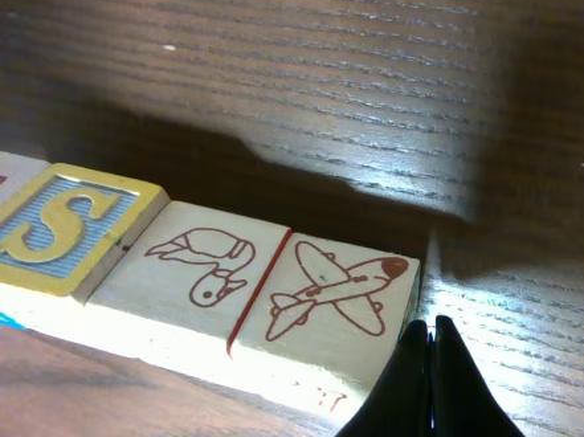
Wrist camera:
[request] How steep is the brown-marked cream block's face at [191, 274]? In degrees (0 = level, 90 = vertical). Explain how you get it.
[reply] Normal (right, down, forward): [-0.17, -0.64, -0.75]
Up: [-0.48, 0.31, -0.82]
Result: 60°.
